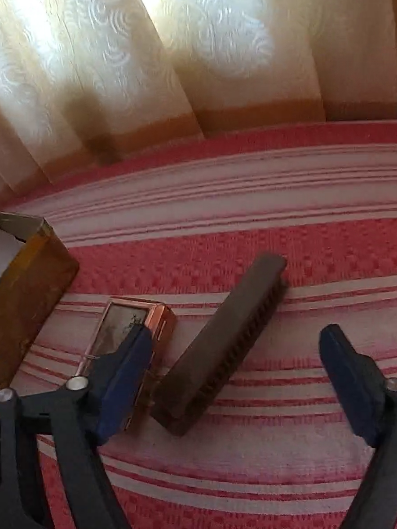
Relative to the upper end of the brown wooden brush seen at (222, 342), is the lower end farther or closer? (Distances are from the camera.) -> closer
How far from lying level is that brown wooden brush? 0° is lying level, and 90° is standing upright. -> 1 degree
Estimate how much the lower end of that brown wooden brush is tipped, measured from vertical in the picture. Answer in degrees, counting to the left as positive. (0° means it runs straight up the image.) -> 36
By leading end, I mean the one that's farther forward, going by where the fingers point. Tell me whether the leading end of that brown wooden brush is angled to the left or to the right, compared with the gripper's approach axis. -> to the right
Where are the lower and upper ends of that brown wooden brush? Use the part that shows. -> (160, 425) and (281, 256)
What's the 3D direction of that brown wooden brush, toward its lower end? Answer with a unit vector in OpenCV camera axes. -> (-0.60, 0.71, -0.36)
